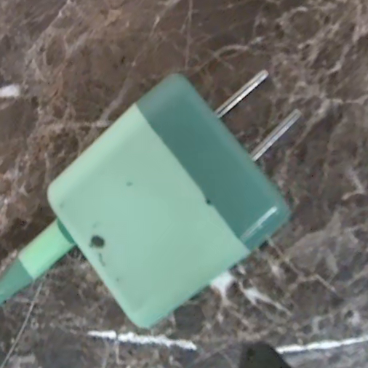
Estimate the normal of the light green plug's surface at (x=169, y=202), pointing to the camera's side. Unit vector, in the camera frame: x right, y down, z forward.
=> (-0.06, 0.15, -0.99)
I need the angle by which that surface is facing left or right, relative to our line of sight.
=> left by 5 degrees
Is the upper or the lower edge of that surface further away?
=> lower
